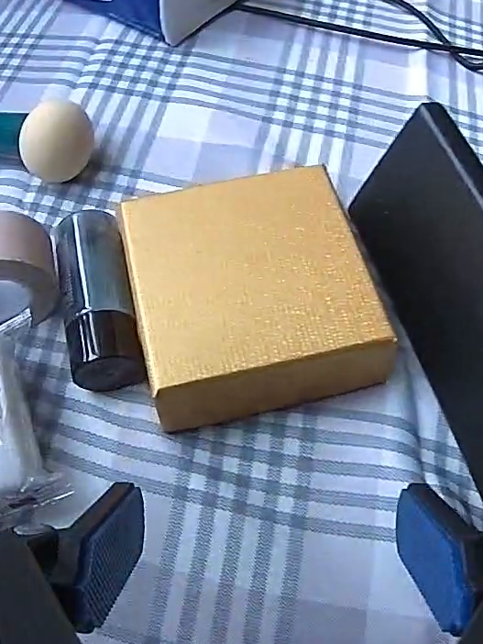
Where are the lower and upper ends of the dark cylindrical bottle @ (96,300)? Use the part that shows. (111,390) and (83,210)
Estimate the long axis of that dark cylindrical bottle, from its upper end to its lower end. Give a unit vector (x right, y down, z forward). [0.24, 0.87, -0.43]
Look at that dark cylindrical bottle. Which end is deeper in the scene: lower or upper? the upper end
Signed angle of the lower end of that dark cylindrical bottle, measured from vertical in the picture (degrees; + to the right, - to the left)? 9
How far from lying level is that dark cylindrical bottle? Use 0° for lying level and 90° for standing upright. 5°
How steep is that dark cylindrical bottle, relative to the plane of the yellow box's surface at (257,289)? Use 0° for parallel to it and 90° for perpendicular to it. 5°
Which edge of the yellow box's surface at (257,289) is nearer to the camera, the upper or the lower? the lower edge
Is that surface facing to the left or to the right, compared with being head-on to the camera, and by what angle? 0°
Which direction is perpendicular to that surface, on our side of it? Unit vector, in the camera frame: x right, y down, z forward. [-0.02, -0.51, -0.86]
